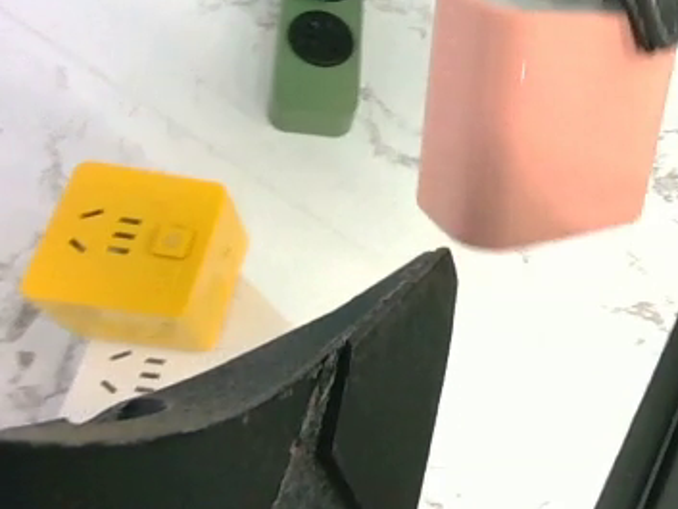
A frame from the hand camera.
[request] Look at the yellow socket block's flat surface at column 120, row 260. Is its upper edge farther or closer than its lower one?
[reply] Farther
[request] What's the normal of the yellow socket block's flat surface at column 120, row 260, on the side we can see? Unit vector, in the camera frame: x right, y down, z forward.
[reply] [-0.04, -0.36, -0.93]
